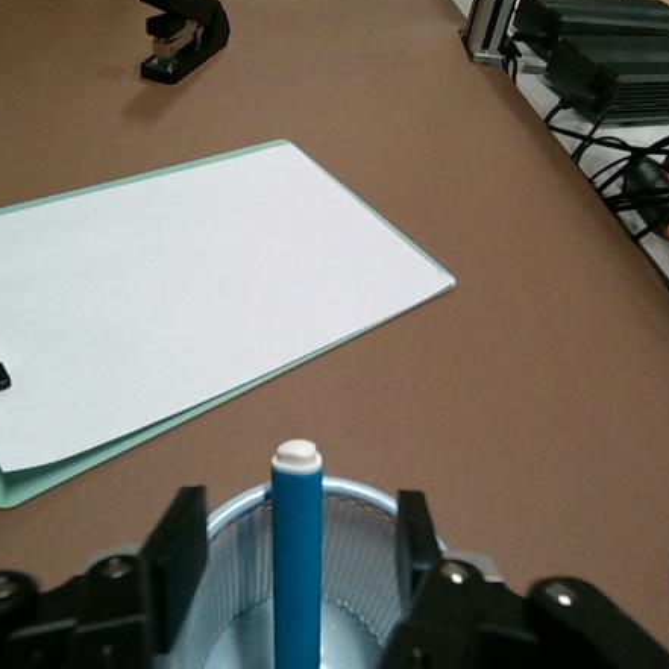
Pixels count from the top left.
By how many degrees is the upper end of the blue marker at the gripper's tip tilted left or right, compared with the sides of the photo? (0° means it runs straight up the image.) 0°
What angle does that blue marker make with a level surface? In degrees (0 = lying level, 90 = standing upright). 54°
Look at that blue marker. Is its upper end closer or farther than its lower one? closer
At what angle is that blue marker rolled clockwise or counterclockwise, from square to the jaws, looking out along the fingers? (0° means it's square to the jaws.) 1° clockwise
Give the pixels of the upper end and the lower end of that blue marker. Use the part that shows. (297,440) and (297,668)
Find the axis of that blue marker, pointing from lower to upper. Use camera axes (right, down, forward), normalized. (0.01, -0.98, -0.20)
